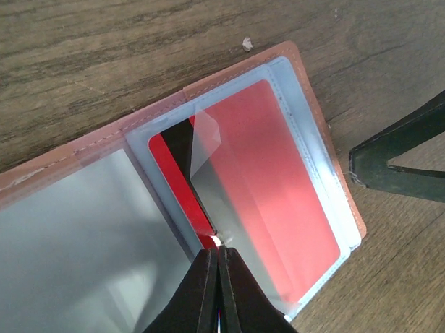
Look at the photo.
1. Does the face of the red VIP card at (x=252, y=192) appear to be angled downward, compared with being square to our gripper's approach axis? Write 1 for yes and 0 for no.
0
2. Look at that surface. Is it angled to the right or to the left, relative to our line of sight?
to the right
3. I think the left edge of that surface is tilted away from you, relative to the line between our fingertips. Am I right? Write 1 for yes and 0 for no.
0
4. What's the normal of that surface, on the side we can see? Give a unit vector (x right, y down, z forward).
(0.49, -0.01, -0.87)
